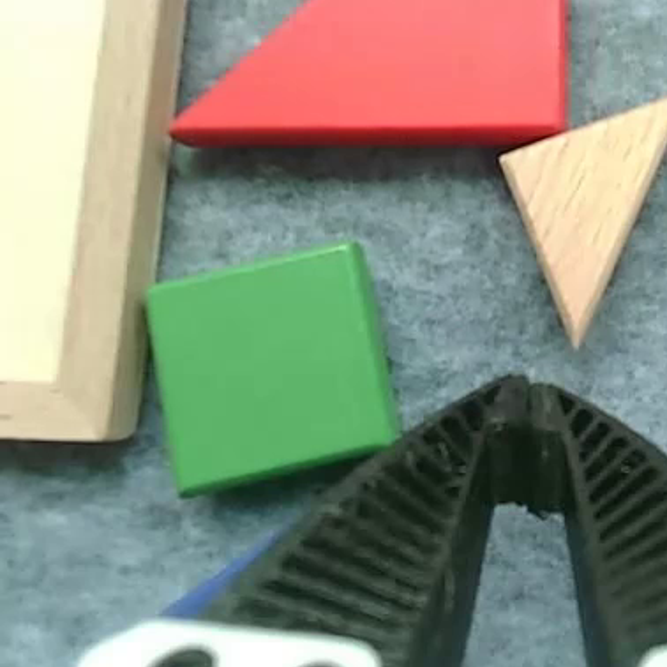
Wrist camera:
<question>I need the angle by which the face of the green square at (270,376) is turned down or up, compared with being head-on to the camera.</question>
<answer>up by 1 deg</answer>
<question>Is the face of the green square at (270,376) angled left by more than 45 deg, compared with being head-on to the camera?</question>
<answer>no</answer>
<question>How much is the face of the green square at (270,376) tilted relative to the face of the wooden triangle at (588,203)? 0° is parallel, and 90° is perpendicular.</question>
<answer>1 deg</answer>
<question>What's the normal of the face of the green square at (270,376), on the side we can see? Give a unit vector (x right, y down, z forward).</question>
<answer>x=-0.30, y=-0.07, z=-0.95</answer>
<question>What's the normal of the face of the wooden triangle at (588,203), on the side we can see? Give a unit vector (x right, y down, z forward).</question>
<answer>x=-0.30, y=-0.05, z=-0.95</answer>
